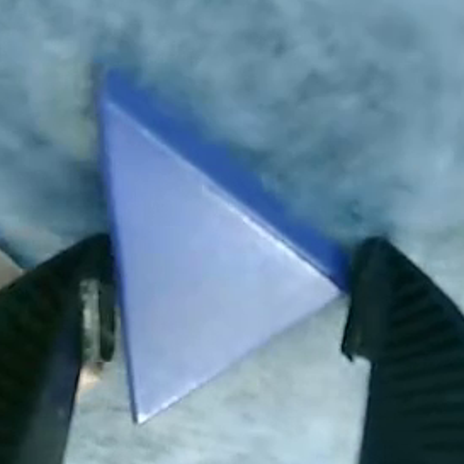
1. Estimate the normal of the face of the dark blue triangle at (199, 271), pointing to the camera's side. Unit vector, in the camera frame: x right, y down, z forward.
x=0.01, y=0.60, z=-0.80
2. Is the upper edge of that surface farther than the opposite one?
Nope.
